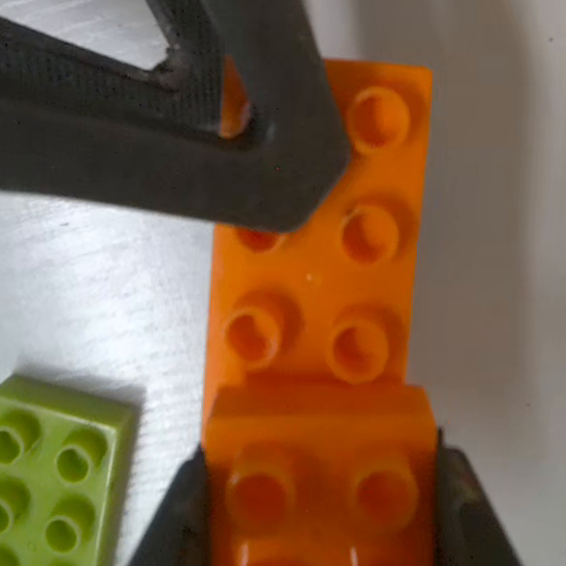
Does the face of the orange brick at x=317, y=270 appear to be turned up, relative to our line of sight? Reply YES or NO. NO
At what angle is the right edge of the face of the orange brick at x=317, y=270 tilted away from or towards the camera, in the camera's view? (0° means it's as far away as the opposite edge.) away from the camera by 5°
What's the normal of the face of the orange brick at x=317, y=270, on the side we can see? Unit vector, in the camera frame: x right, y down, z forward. x=0.03, y=0.19, z=-0.98
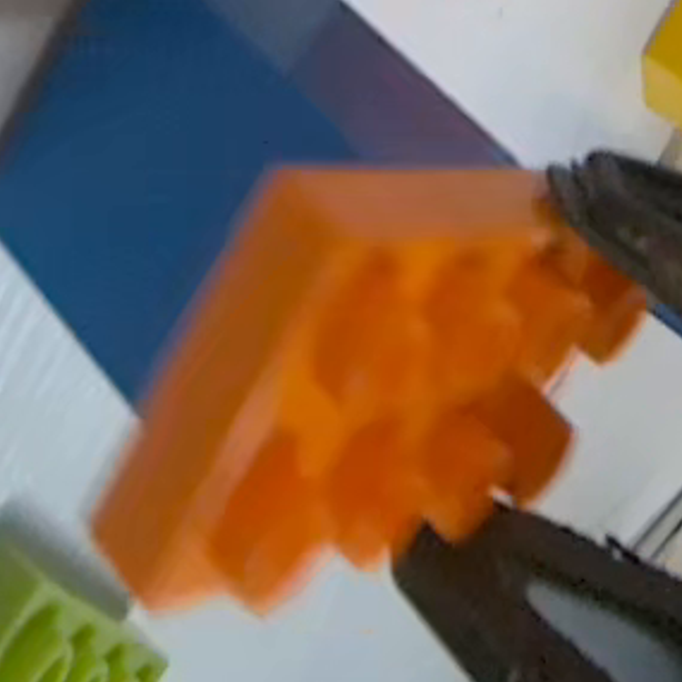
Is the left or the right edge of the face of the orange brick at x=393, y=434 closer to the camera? the left edge
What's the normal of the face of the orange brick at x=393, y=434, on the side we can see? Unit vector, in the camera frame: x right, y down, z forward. x=0.68, y=0.53, z=-0.51
